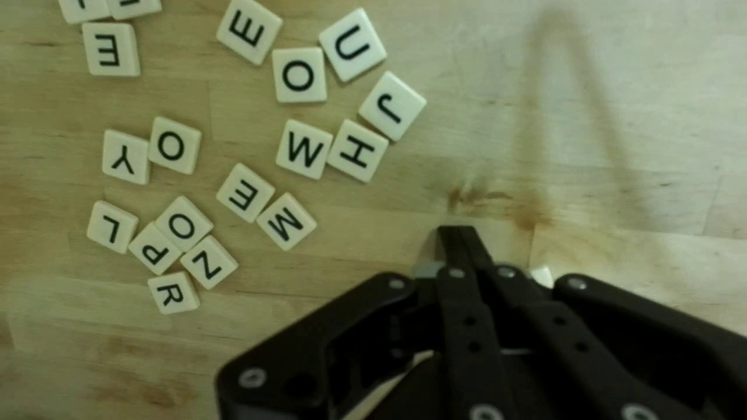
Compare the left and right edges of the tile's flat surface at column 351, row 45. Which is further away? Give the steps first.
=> Normal (right, down, forward): [-0.12, 0.28, -0.95]
Result: the left edge
